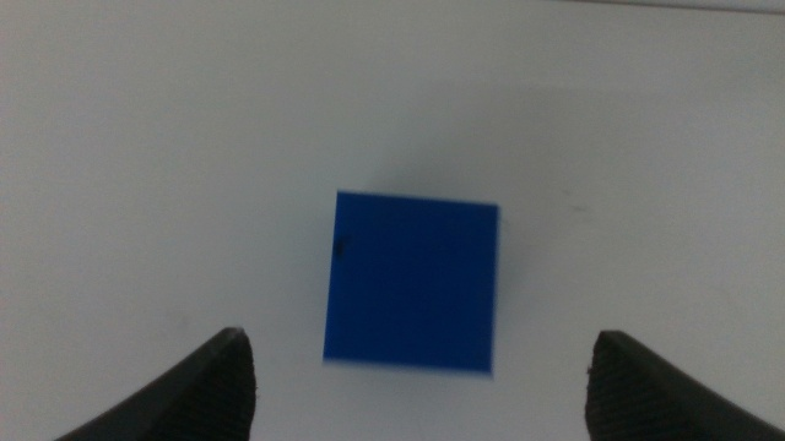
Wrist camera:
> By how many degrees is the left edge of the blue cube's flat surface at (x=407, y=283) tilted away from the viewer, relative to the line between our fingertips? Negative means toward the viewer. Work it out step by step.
Normal (right, down, forward): [-0.01, -0.15, -0.99]
Line between the fingertips: [1.00, 0.01, 0.00]
Result: 0
